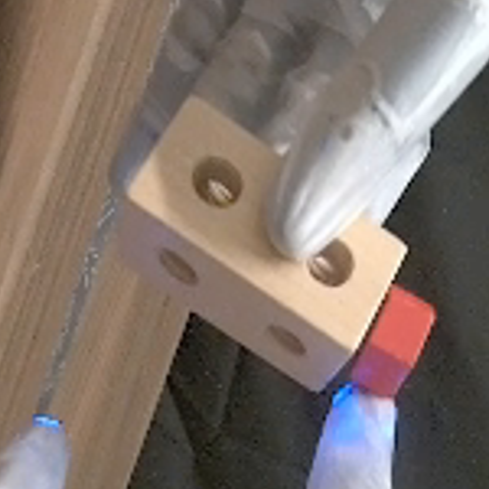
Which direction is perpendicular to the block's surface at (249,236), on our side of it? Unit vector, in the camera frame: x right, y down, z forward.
x=0.15, y=-0.45, z=-0.88
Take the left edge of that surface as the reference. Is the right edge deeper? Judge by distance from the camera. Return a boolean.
true
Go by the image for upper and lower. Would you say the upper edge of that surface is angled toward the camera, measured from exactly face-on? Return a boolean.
false
